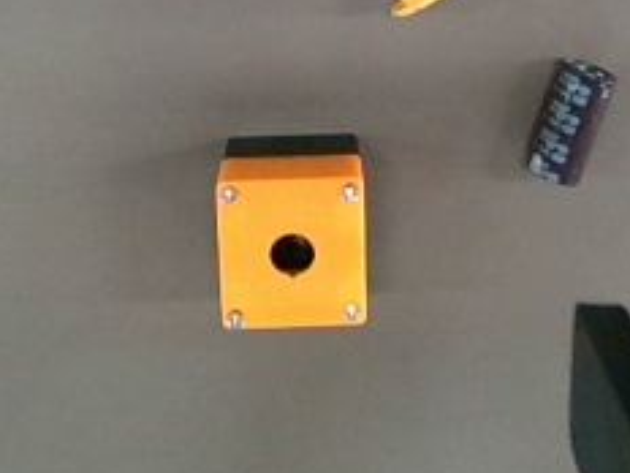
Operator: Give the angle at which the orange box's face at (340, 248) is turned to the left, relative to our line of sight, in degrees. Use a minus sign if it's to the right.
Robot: -2
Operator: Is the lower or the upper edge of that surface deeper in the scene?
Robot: the lower edge
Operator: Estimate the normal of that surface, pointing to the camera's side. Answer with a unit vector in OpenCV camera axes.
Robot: (0.00, 0.40, -0.92)
